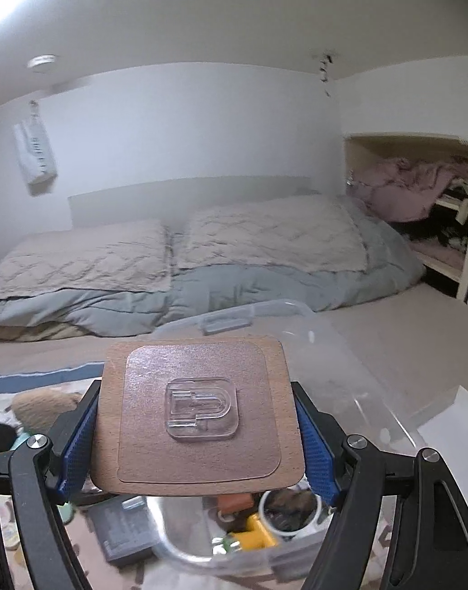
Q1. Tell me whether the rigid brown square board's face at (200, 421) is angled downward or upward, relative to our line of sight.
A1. Up

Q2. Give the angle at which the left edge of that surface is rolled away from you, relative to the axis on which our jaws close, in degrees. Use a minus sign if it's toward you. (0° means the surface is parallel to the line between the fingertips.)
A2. 3

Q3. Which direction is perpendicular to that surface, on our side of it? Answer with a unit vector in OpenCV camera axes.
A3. [0.06, -0.67, -0.74]

